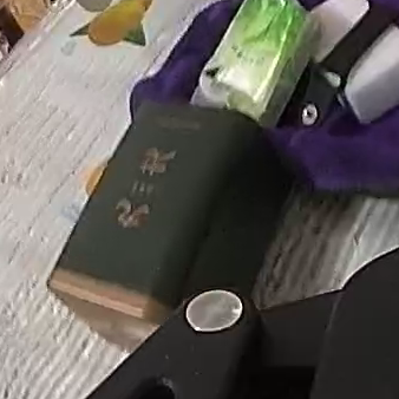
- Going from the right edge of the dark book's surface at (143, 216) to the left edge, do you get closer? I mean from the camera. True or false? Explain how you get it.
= Normal (right, down, forward): (-0.45, -0.57, -0.69)
Result: False
